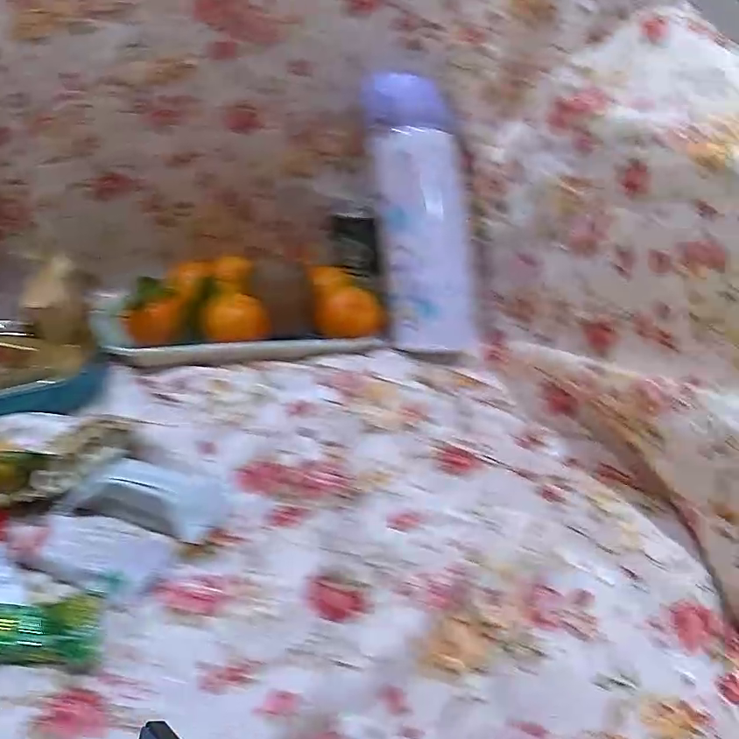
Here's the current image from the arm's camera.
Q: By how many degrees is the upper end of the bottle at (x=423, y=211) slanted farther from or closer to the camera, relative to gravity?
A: 21° farther from the camera
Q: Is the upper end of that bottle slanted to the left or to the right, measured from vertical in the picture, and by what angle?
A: 6° to the left
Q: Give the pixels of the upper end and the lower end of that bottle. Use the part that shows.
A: (x=402, y=72) and (x=430, y=353)
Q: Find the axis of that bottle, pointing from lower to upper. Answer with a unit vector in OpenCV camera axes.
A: [0.02, -1.00, -0.09]
